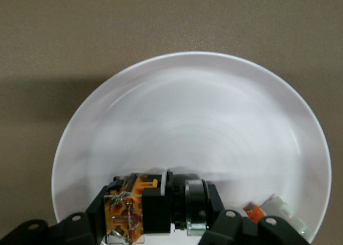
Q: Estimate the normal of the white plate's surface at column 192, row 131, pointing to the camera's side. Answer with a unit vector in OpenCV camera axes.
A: x=0.03, y=0.24, z=-0.97
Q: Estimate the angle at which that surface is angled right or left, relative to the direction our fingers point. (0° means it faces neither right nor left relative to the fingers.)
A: 2° right
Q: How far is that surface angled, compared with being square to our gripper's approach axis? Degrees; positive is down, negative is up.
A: 6
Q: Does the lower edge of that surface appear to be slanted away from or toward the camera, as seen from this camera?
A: away from the camera
